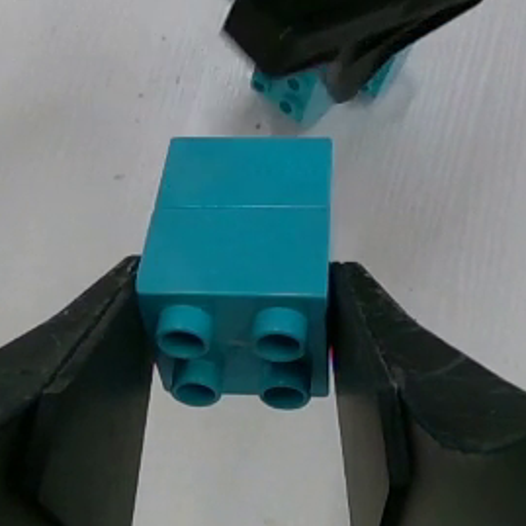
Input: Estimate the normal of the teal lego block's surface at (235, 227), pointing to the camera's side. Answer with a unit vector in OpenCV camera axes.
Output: [-0.08, -0.61, -0.79]
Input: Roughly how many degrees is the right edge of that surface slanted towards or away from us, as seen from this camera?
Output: Towards by 8°
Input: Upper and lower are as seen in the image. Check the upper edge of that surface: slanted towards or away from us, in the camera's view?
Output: Away
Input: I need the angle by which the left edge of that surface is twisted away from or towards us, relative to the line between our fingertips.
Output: Away by 4°
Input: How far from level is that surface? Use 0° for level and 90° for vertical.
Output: 30°
